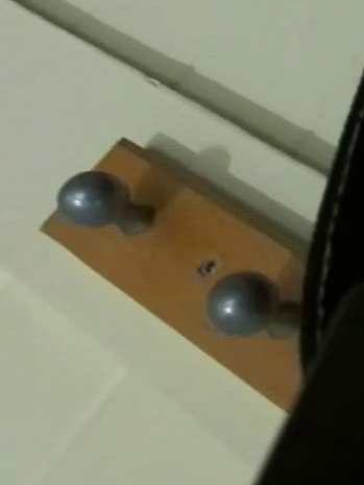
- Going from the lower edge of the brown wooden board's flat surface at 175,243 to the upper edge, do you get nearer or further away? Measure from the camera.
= Further away
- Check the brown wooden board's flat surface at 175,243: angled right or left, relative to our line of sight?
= Left
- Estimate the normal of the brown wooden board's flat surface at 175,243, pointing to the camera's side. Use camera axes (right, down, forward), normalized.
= x=-0.64, y=-0.33, z=-0.70
